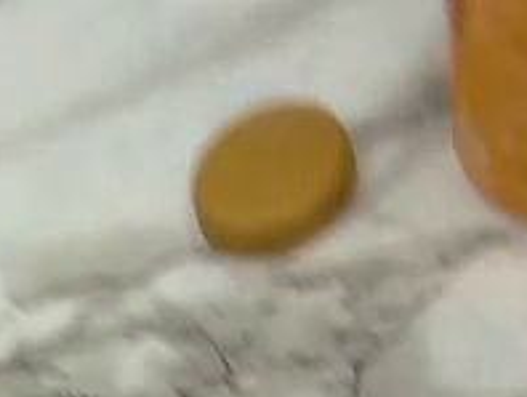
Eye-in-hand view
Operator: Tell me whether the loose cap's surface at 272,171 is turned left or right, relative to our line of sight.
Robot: Left
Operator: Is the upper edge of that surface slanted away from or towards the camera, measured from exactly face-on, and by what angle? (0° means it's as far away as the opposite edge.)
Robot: 36° away from the camera
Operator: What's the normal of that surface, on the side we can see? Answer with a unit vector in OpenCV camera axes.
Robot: x=-0.24, y=-0.56, z=-0.79
